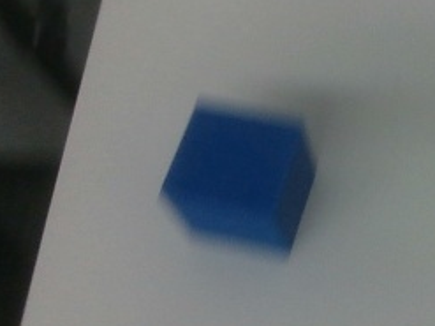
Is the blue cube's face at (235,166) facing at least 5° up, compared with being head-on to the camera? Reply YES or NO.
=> YES
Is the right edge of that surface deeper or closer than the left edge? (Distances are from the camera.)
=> closer
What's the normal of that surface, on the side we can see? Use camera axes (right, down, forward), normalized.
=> x=-0.27, y=-0.48, z=-0.83
